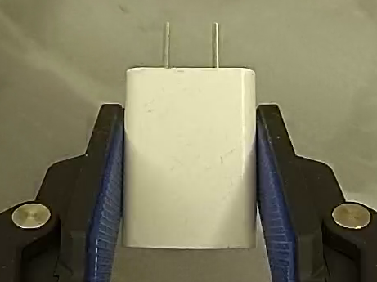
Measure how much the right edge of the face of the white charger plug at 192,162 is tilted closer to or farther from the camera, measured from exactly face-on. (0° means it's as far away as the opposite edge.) 2 deg closer.
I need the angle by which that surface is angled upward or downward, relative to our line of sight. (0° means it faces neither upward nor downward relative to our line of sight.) 3 deg up.
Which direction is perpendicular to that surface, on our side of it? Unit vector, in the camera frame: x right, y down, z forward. x=-0.05, y=-0.10, z=-0.99
